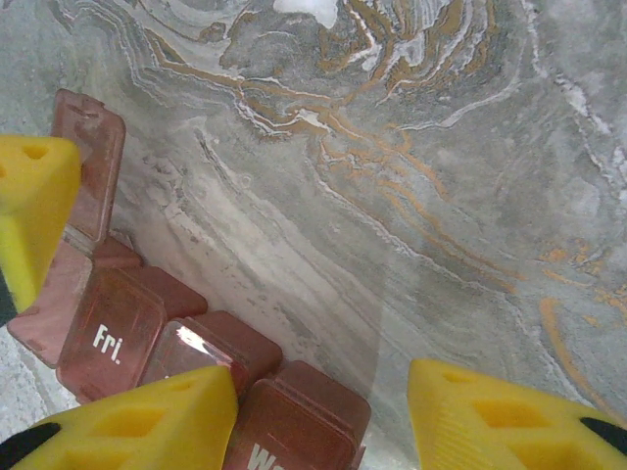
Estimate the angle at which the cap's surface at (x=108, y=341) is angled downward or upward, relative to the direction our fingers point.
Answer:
29° up
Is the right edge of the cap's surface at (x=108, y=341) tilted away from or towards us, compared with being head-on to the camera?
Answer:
towards
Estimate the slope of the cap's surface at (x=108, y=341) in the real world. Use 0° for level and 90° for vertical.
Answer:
3°
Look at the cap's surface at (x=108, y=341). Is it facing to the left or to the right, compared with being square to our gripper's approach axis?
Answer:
left
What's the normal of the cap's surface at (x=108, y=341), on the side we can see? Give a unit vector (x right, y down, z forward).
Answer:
(-0.30, -0.05, -0.95)
